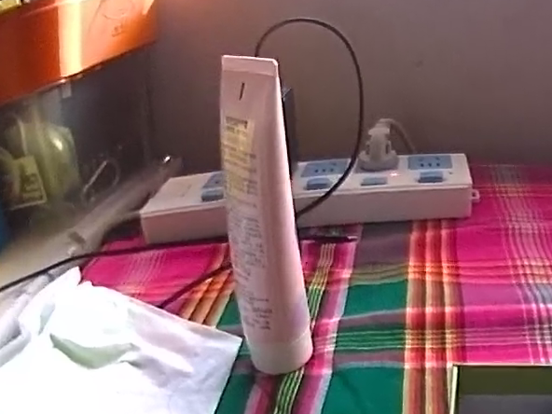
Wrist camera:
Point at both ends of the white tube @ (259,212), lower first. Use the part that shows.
(288,372) and (246,52)

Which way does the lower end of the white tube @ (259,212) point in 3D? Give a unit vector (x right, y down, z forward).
[0.15, 0.94, 0.32]

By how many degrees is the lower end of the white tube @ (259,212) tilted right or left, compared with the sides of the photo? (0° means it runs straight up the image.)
8° right

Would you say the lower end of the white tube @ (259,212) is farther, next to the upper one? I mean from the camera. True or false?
true

